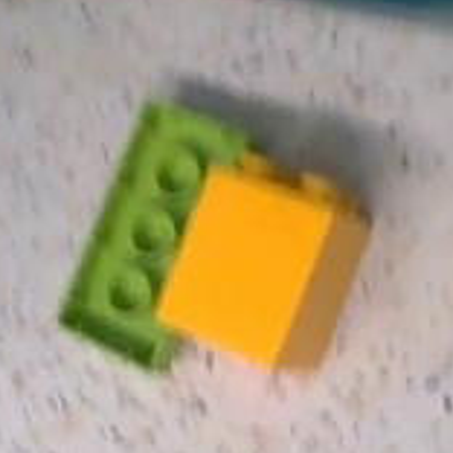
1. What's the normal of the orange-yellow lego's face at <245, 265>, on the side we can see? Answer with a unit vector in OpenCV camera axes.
[-0.37, -0.11, -0.92]
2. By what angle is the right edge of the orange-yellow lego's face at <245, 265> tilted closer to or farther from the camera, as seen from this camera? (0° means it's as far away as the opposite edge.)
Closer by 21 degrees.
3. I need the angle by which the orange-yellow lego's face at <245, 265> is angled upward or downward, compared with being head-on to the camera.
Up by 5 degrees.
